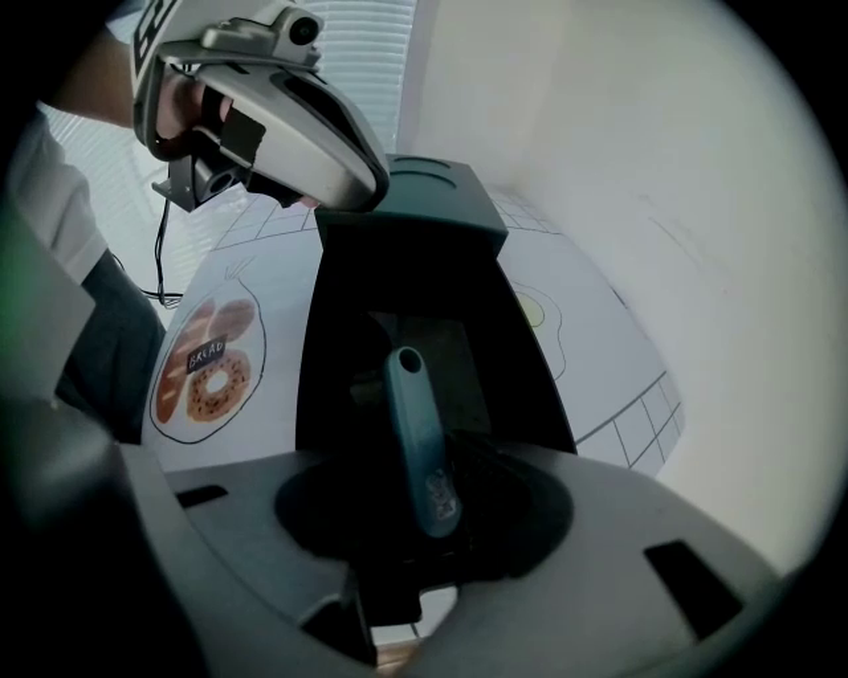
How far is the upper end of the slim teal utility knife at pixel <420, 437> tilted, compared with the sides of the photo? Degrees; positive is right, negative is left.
-10
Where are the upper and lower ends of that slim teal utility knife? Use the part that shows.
<405, 346> and <439, 538>
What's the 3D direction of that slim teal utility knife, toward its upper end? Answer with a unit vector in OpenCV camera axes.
(-0.18, -0.91, 0.37)
